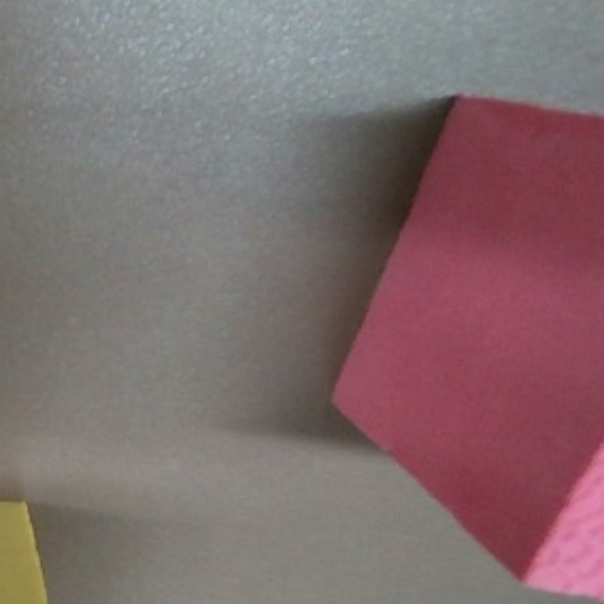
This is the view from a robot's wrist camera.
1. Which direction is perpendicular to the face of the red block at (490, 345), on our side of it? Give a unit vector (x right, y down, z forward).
[-0.85, -0.21, -0.48]
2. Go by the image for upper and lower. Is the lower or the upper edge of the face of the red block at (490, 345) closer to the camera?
The lower edge
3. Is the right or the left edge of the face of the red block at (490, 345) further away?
The left edge
